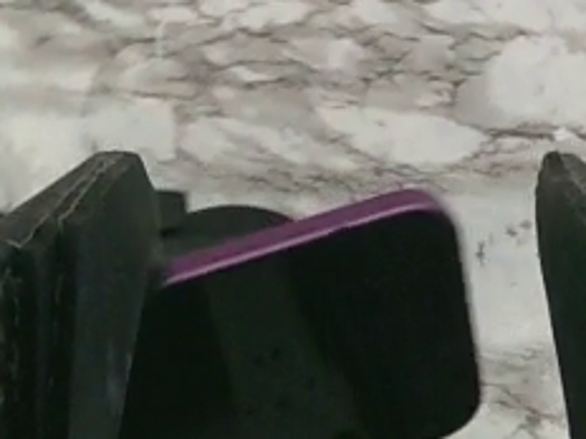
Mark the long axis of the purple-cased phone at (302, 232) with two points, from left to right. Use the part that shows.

(160, 277) and (439, 189)

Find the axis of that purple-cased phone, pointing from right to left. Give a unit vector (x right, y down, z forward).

(-0.95, 0.29, -0.06)

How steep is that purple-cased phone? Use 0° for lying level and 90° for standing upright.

7°

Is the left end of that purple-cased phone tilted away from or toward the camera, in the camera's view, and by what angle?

4° toward

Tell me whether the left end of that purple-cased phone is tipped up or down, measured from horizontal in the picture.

down

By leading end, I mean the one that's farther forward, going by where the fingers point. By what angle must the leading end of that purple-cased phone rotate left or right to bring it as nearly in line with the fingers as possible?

turn it 71° left

